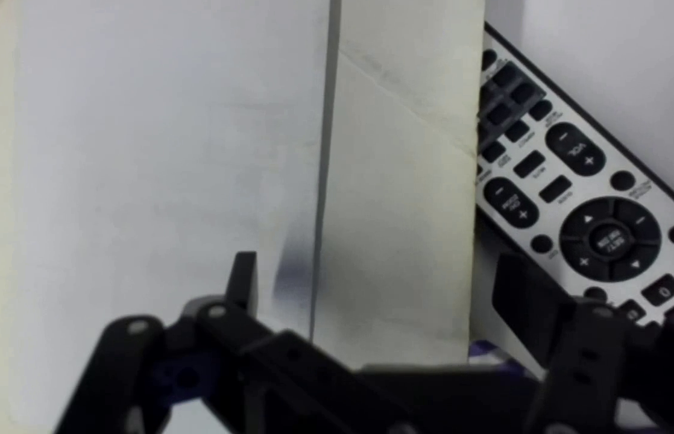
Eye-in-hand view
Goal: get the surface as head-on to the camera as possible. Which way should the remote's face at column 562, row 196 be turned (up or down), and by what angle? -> turn it up by 3°
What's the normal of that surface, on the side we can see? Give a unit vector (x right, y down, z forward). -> [-0.19, 0.10, -0.98]
